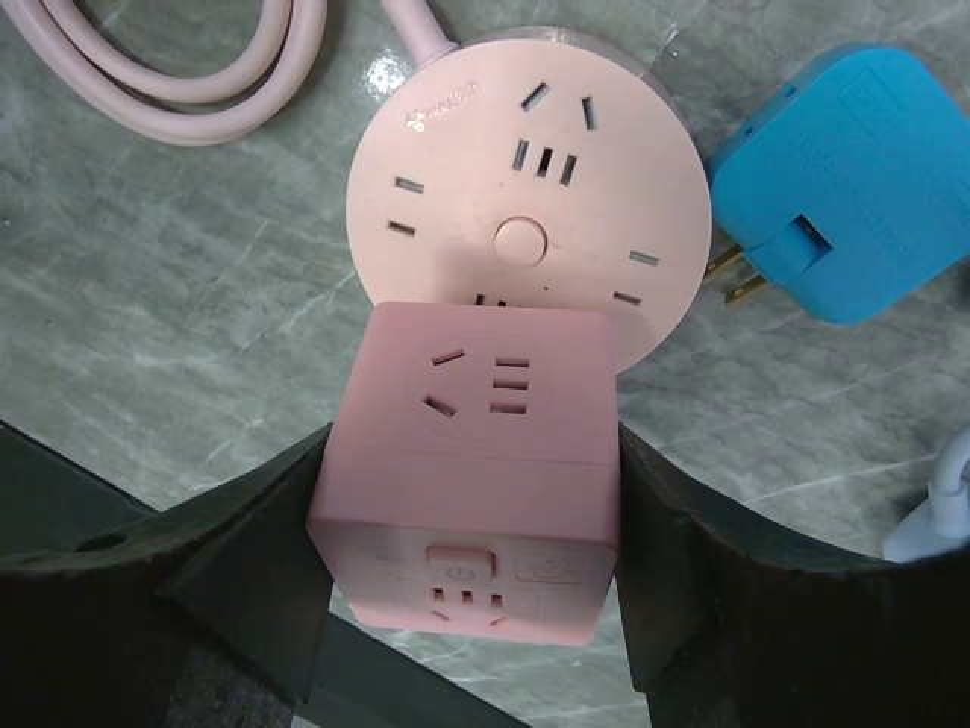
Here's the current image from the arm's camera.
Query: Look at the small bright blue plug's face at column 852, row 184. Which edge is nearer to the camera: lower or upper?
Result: upper
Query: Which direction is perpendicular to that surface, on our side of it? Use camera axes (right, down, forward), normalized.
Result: (-0.19, 0.54, -0.82)
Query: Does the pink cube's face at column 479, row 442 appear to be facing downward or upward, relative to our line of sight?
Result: up
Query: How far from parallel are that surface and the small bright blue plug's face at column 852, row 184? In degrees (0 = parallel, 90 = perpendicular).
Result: 73°
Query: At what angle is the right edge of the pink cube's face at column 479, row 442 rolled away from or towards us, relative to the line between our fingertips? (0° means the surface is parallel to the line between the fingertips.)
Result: 2° towards
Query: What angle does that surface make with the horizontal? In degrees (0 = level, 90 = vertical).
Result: 73°
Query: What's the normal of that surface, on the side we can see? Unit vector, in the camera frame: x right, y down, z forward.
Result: (-0.05, -0.64, -0.76)
